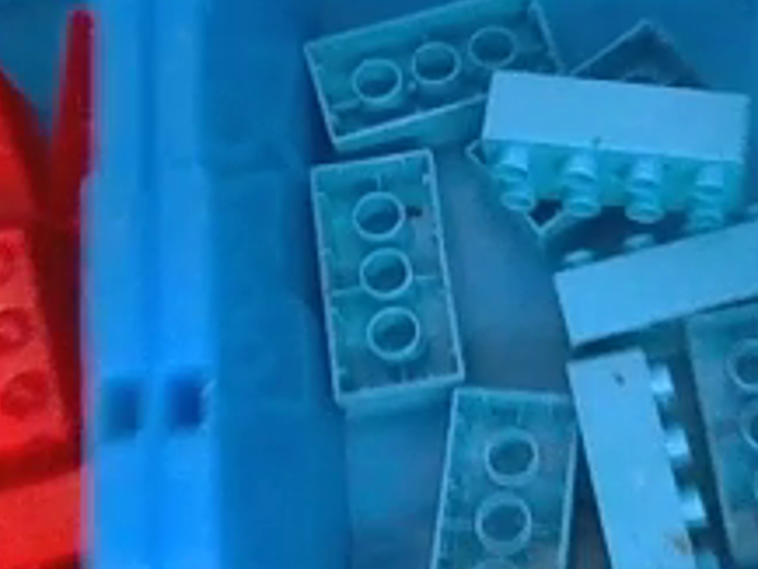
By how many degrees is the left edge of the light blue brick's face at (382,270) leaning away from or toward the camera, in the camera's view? 9° away
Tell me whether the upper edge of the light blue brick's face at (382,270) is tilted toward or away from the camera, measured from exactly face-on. away
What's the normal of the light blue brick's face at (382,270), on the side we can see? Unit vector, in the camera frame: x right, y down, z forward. x=-0.16, y=-0.20, z=-0.97
